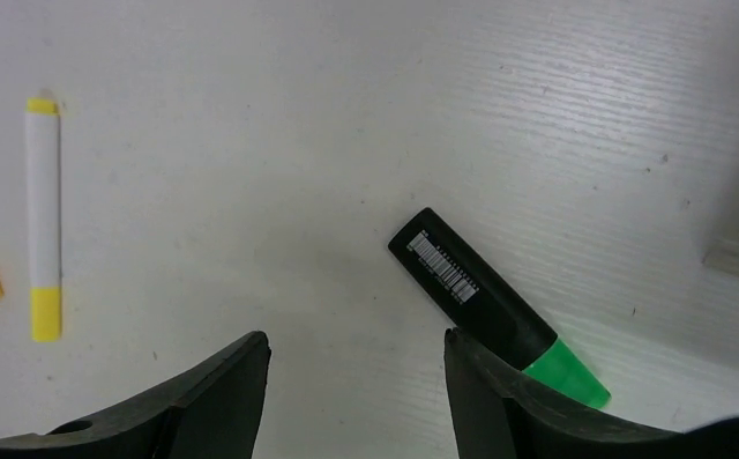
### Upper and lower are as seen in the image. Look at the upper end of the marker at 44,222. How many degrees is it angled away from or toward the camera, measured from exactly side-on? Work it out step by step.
Ends: upper 43,98; lower 45,341
Axis, lower to upper (right, down, forward): [0.14, -0.99, -0.09]
Result: toward the camera by 8 degrees

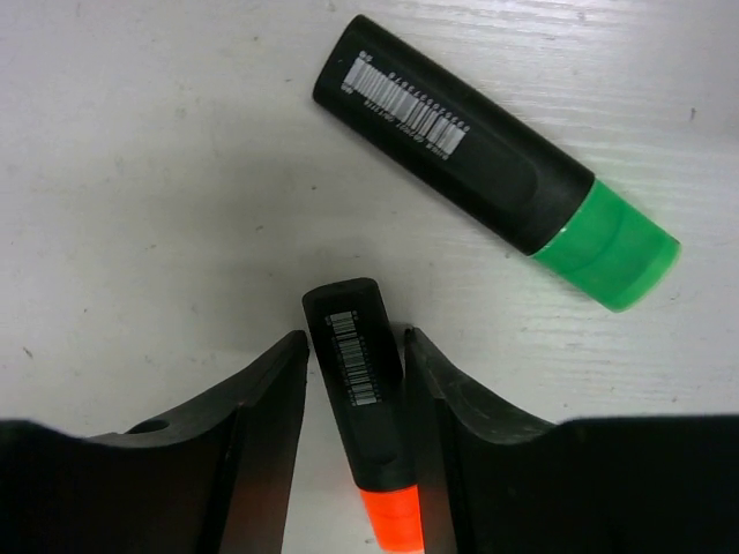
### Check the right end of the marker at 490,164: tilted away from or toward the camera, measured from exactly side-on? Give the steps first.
Ends: right 657,282; left 331,54
Axis, left to right (right, down, forward): [0.84, 0.54, 0.08]
Result: away from the camera

